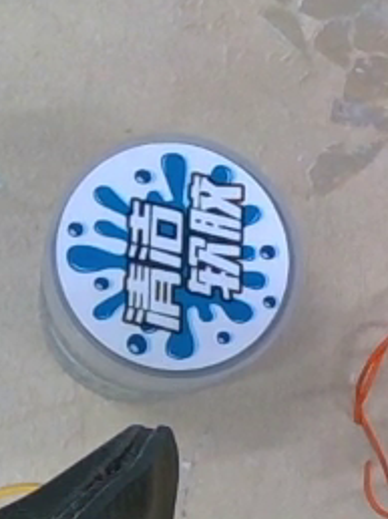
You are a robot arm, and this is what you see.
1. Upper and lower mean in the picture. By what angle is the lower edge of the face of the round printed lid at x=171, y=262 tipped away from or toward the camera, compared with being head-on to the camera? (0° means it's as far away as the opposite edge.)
toward by 12°
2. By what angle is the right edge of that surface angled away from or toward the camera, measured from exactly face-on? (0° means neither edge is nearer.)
away by 9°
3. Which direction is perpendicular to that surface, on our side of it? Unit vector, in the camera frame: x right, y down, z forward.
(0.18, -0.21, -0.96)
